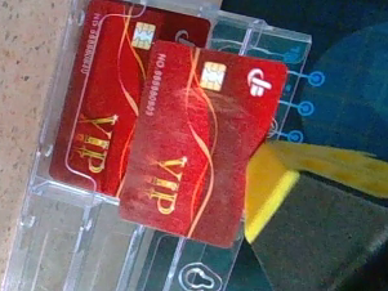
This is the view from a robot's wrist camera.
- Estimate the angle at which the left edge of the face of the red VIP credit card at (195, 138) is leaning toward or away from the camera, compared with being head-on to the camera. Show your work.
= Normal (right, down, forward): [-0.11, 0.20, -0.97]
Result: 6 deg away
